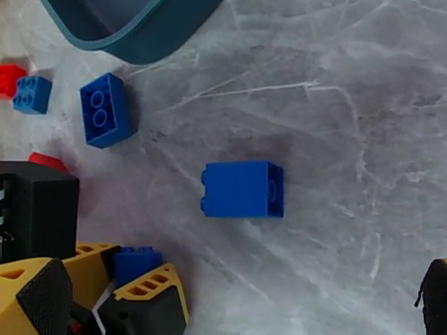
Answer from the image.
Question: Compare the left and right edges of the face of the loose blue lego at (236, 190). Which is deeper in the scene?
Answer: Left

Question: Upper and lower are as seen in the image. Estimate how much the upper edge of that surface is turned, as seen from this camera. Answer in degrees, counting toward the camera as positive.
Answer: -5

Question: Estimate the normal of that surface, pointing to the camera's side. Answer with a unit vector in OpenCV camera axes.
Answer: (-0.41, -0.14, -0.90)

